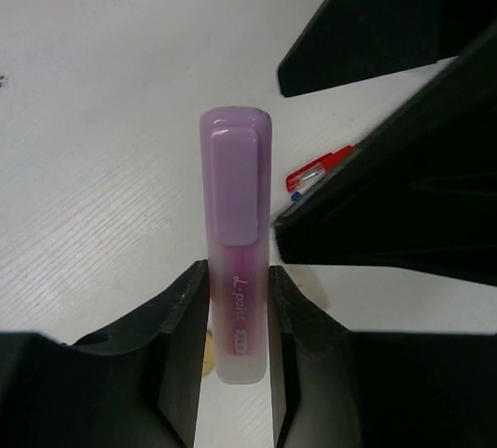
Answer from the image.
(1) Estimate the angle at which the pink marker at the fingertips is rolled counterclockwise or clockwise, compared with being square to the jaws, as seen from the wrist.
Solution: 0 deg
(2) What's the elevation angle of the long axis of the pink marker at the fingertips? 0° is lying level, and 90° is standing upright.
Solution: 33 deg
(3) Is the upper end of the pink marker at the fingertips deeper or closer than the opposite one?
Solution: Closer
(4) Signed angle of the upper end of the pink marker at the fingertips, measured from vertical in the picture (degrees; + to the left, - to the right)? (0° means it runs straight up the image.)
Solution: 1
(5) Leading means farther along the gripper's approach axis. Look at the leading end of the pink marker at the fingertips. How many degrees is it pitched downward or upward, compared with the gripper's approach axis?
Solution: 68 deg upward
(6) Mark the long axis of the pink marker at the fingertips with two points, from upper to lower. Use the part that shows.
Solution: column 236, row 106 and column 239, row 383
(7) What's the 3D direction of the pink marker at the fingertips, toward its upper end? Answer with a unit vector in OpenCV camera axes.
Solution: [0.00, -0.89, -0.46]
